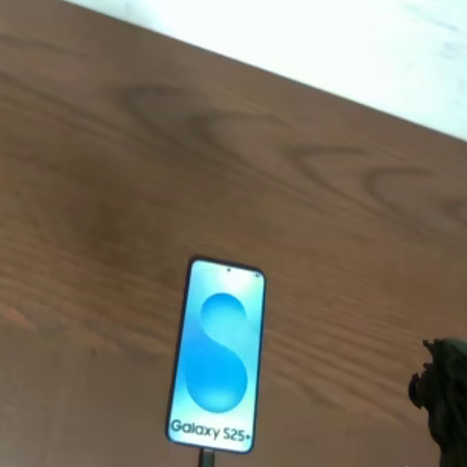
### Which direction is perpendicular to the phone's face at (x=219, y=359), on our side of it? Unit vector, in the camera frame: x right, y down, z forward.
x=0.30, y=-0.33, z=-0.90

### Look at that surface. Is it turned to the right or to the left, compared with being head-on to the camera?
To the right

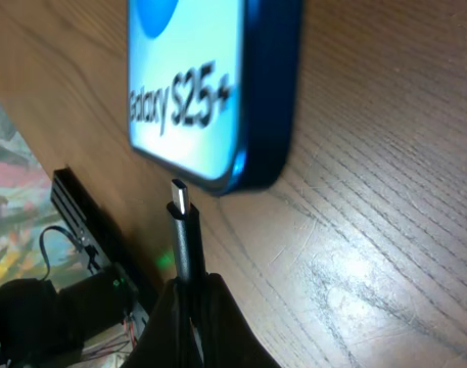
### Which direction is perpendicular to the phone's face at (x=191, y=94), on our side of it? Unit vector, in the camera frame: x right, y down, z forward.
x=-0.87, y=0.03, z=-0.48

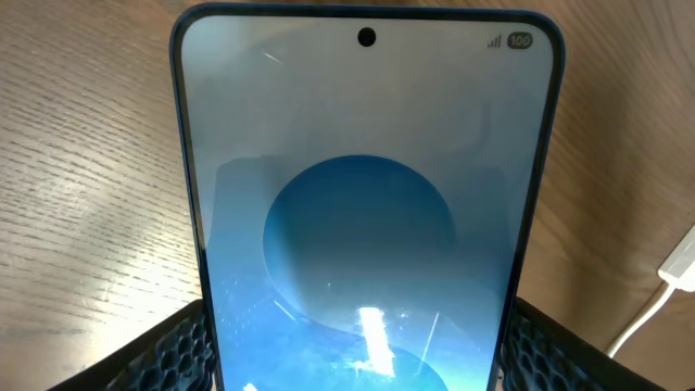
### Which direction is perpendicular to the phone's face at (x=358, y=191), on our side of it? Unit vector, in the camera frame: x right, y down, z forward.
x=-0.03, y=0.32, z=-0.95

